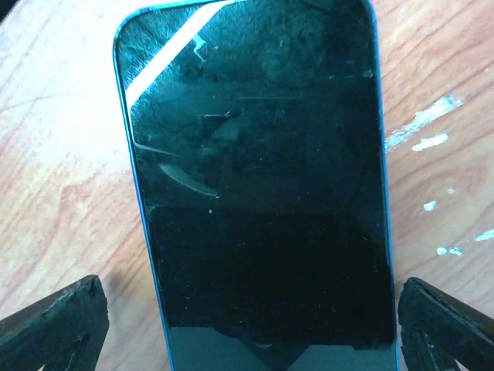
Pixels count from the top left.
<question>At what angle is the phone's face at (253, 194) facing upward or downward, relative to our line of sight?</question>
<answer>Downward by 11 degrees.</answer>
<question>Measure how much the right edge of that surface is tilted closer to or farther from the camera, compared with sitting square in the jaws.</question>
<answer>0 degrees.</answer>
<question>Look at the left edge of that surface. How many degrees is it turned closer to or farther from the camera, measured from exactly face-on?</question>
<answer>0 degrees.</answer>
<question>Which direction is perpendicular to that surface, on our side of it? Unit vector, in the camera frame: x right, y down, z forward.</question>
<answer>[-0.02, 0.16, -0.99]</answer>
